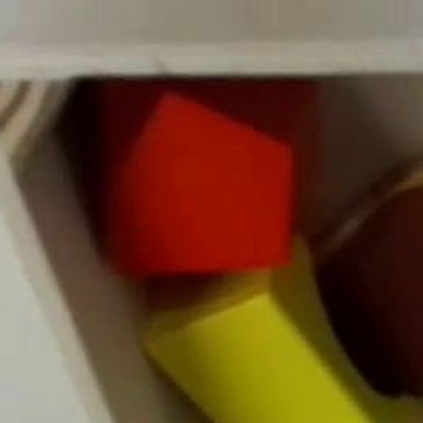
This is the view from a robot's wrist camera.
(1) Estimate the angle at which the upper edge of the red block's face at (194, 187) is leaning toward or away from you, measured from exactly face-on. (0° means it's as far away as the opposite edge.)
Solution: 27° toward me
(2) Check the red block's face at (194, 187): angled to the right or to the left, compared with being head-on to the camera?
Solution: To the left
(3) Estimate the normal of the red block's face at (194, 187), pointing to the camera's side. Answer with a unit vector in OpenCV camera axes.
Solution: x=-0.18, y=0.46, z=-0.87
